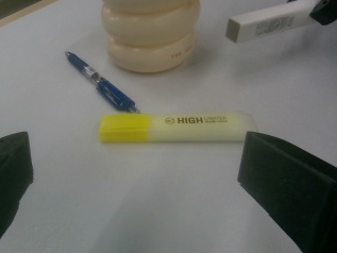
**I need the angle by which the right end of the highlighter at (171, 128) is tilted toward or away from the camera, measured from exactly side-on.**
6° away

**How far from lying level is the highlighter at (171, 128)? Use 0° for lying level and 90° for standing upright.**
1°

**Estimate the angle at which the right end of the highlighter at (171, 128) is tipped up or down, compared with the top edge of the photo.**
1° up

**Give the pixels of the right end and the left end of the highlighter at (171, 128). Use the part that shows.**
(256, 126) and (99, 130)

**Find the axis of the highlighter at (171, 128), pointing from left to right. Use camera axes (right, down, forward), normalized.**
[1.00, -0.03, 0.08]

